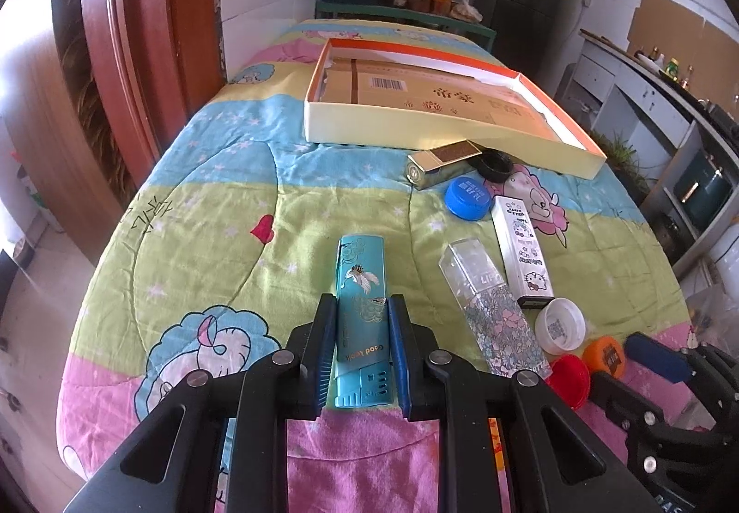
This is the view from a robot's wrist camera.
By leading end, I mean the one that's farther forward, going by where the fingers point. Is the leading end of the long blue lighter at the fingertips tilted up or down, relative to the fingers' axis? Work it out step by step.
Ends: upper (x=357, y=234); lower (x=365, y=407)
Axis, lower to upper (right, down, forward): [-0.05, -0.88, 0.47]
Fingers: [-0.03, -0.36, 0.93]
Result: Up
